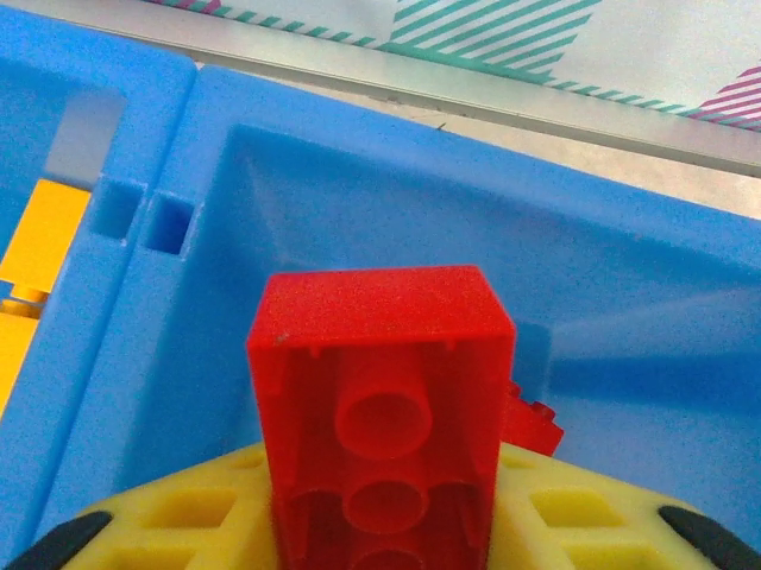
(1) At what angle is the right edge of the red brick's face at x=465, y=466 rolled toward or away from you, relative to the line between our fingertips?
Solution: 4 deg away from me.
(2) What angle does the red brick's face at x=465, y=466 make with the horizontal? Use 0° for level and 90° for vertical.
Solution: 33 deg.
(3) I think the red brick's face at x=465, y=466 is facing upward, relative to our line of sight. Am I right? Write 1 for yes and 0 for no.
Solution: 0
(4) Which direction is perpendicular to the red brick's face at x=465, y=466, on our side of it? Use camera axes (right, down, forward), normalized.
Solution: x=0.07, y=0.39, z=-0.92
